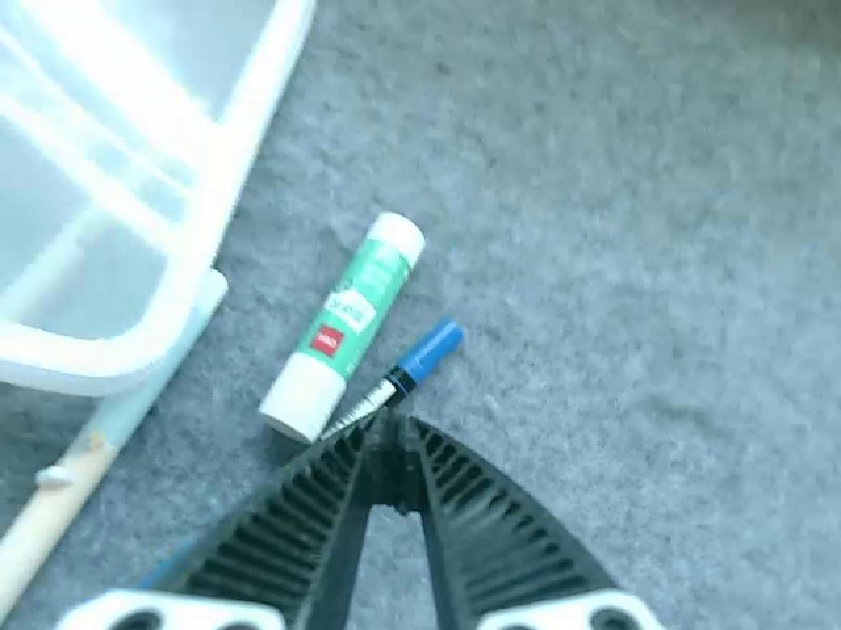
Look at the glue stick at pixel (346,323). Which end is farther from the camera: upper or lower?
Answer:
Upper.
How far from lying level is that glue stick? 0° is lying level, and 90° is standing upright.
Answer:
0°.
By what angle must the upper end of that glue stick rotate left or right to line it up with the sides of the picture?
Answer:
Turn it 30° left.
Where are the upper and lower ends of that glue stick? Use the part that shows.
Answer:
(407,219) and (283,432)
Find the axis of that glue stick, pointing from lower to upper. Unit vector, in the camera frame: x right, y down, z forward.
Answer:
(0.43, -0.82, 0.38)
